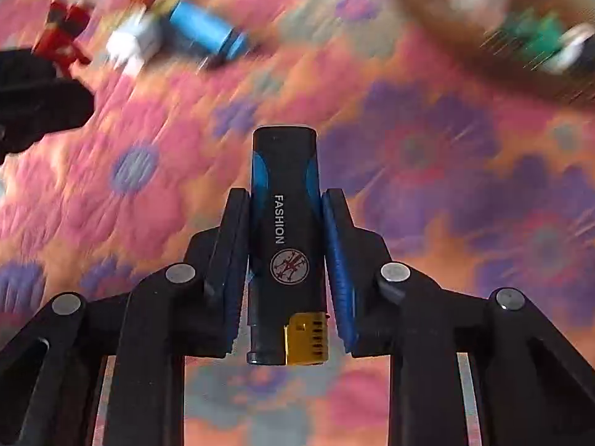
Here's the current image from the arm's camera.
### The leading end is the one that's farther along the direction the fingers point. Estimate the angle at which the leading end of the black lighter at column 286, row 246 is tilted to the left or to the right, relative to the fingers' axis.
2° left

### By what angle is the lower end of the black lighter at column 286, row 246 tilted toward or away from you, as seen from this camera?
24° toward

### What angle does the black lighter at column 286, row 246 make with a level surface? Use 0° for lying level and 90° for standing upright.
1°

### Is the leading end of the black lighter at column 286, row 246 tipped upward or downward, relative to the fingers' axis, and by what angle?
32° up

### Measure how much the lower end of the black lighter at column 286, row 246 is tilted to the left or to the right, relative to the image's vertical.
2° right

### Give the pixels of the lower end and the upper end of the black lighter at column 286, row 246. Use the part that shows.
column 290, row 365 and column 282, row 126

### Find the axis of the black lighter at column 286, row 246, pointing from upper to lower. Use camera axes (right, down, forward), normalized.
(0.05, 0.91, -0.42)

